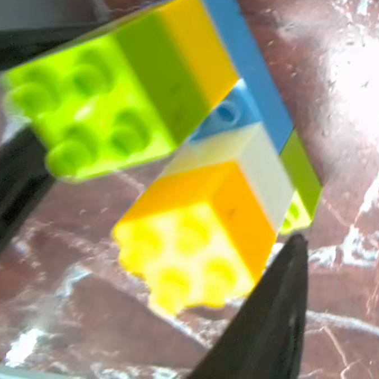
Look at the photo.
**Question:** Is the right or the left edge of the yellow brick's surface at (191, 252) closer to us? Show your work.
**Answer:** Normal (right, down, forward): (-0.47, 0.57, -0.67)
Result: The right edge

